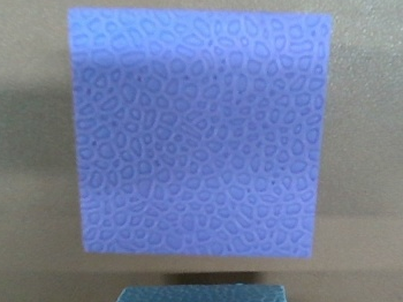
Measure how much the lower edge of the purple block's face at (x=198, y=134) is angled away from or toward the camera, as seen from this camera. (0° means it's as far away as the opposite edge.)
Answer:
8 degrees away
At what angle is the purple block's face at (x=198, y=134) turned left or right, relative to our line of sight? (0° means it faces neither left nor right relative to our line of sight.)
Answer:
4 degrees left
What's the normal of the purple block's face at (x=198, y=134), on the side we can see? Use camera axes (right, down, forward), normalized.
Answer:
x=-0.06, y=0.17, z=-0.98
